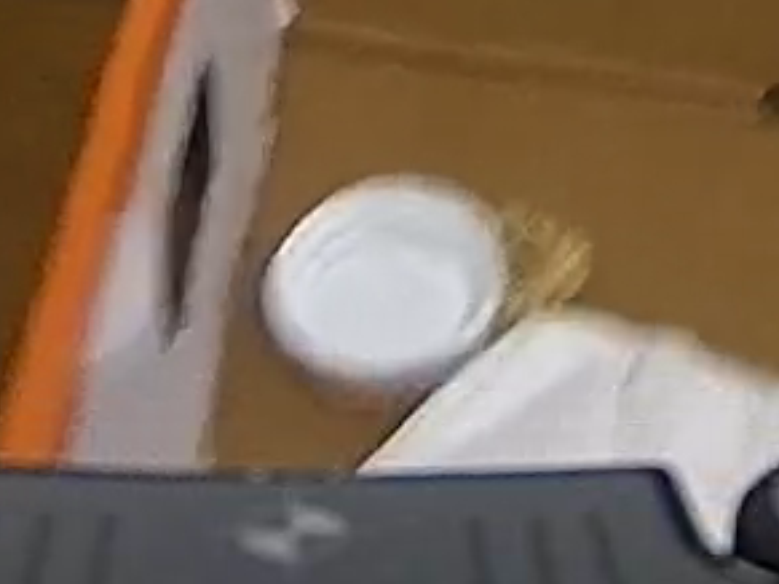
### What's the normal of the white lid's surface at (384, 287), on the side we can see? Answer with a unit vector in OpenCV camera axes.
[0.09, -0.66, -0.74]

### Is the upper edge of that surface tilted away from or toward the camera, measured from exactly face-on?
away

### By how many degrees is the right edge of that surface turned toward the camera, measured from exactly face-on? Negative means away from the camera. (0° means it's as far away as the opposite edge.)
-7

